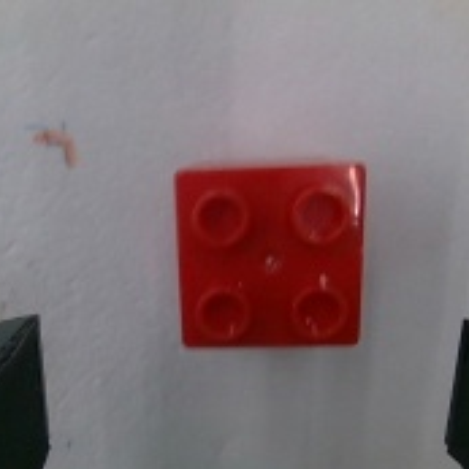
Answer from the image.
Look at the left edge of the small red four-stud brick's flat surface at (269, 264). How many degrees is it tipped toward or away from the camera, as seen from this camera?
3 degrees toward
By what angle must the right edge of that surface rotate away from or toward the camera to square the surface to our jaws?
Turn it 4 degrees away from the camera
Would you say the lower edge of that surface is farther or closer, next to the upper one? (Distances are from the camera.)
Farther
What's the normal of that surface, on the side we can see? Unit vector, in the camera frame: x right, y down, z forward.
x=0.00, y=0.14, z=-0.99
